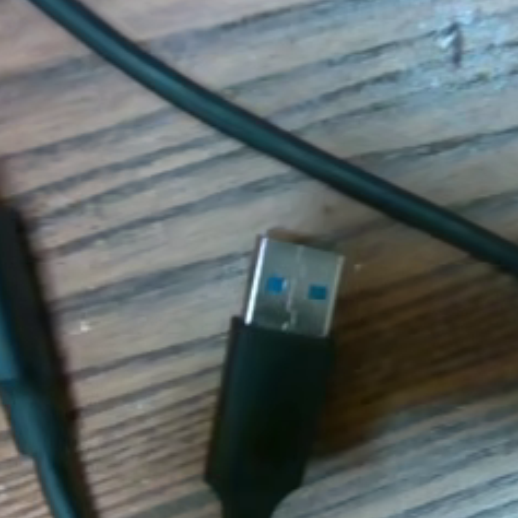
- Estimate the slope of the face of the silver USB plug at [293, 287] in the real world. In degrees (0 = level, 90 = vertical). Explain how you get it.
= Normal (right, down, forward): [0.02, -0.04, -1.00]
Up: [-0.22, 0.07, -0.97]
Result: 16°.
